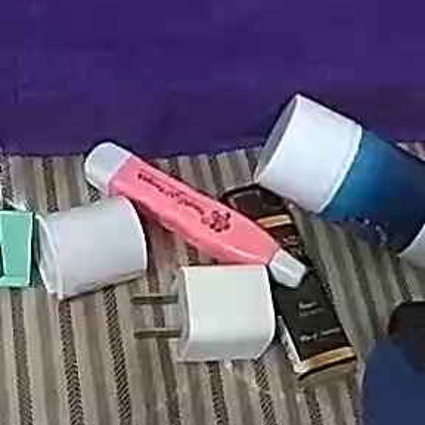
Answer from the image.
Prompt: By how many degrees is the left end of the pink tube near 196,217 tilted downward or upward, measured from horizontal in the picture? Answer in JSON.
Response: {"direction": "up", "degrees": 29}

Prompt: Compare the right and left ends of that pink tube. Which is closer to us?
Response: Right.

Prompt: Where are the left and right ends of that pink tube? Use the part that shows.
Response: 86,156 and 305,276

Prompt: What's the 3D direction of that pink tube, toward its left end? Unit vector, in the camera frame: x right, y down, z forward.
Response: x=-0.85, y=-0.46, z=0.24

